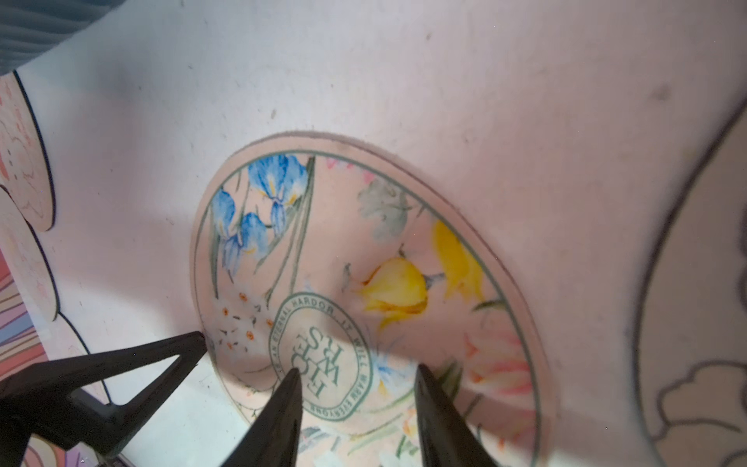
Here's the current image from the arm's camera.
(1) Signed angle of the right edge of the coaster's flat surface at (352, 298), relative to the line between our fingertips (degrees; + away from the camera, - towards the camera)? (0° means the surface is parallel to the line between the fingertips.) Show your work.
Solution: Normal (right, down, forward): x=-0.43, y=0.25, z=-0.87
Line between the fingertips: x=1.00, y=0.01, z=0.04
Result: -27
